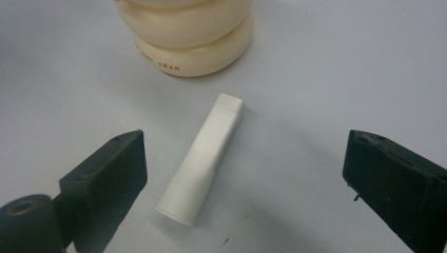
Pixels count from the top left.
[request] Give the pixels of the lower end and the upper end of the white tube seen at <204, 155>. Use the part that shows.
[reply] <174, 219> and <232, 96>
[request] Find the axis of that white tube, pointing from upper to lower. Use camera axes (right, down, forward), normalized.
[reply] x=-0.38, y=0.83, z=-0.40
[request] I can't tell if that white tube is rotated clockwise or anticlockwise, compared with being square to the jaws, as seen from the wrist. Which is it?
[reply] clockwise
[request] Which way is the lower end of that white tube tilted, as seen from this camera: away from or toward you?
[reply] toward
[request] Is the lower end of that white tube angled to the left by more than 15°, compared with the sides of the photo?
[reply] yes
